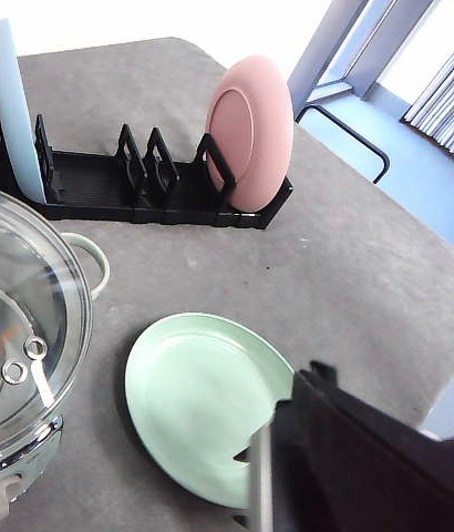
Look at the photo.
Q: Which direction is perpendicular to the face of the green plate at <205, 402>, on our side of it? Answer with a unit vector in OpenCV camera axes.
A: (0.43, -0.63, -0.64)
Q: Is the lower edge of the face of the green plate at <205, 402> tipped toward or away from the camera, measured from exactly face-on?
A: toward the camera
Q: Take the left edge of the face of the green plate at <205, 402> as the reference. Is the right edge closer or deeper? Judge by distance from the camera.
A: deeper
